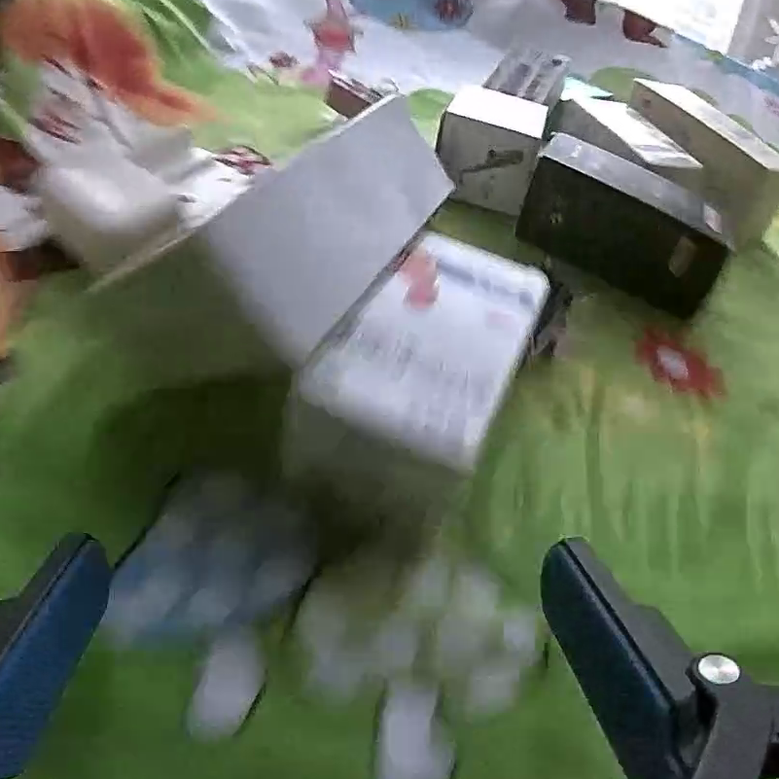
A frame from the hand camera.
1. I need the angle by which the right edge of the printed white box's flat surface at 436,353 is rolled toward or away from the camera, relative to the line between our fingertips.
Away by 4°
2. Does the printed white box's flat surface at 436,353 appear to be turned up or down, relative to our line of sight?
Up
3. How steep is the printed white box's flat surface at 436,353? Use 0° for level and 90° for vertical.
3°
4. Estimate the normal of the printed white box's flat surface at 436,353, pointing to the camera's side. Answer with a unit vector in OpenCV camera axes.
x=0.17, y=-0.60, z=-0.78
